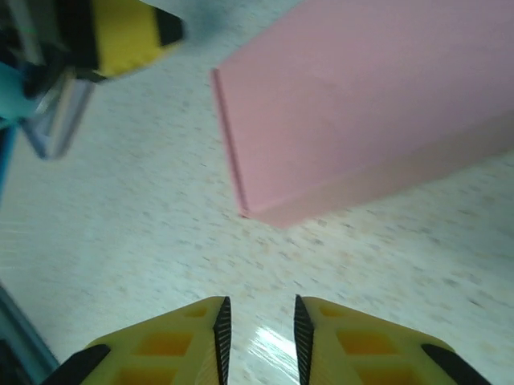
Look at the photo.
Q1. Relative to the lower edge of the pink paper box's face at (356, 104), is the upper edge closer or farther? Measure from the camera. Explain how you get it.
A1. Normal (right, down, forward): [-0.58, -0.13, -0.81]
Result: farther

